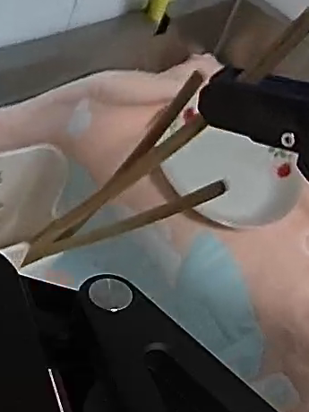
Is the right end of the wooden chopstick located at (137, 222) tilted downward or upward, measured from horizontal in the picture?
Up
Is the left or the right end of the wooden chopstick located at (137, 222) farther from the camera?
Left
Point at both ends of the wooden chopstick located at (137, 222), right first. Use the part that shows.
(227, 186) and (44, 251)
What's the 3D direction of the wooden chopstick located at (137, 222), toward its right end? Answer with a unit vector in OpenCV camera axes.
[0.77, -0.25, -0.59]
